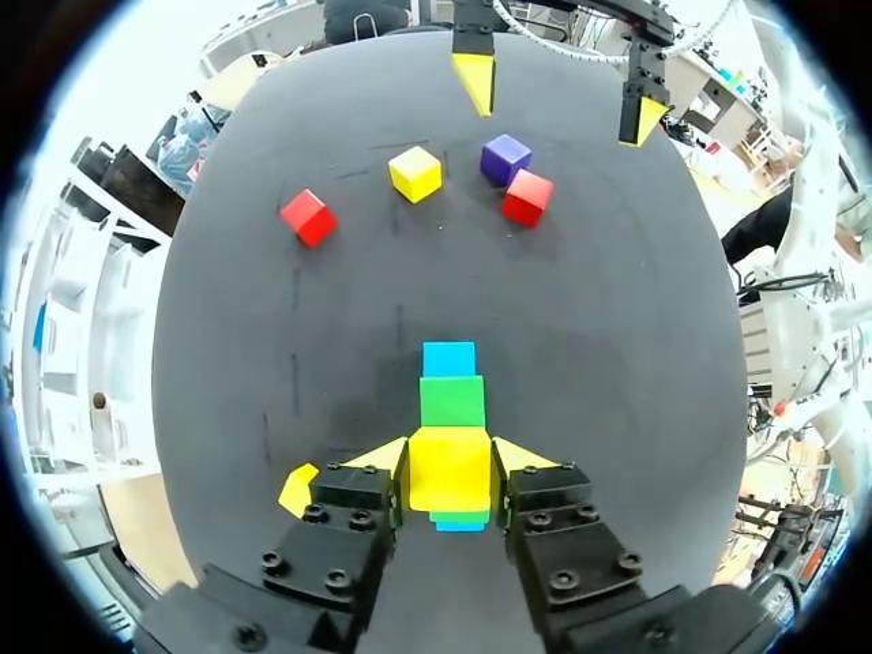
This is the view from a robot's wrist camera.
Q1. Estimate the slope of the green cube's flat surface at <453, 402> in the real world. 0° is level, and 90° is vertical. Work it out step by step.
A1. Normal (right, down, forward): [-0.03, -0.20, -0.98]
Up: [-0.04, -0.21, -0.98]
Result: 0°

